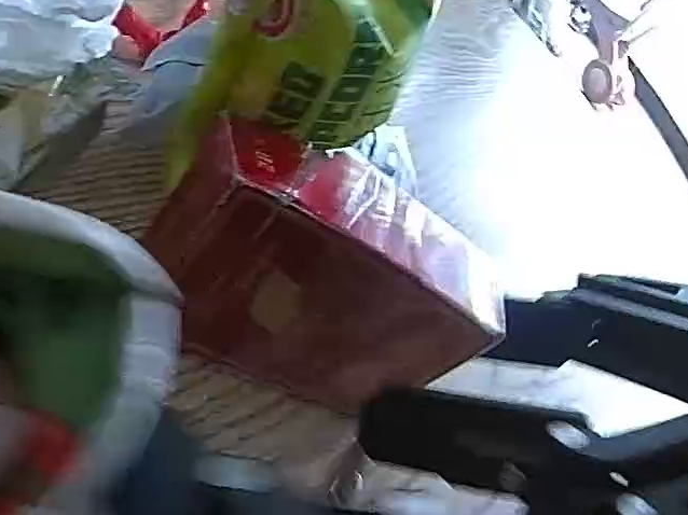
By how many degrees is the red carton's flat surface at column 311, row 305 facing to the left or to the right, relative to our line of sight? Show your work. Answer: Normal (right, down, forward): x=0.06, y=0.73, z=-0.69
Result: 1 deg right
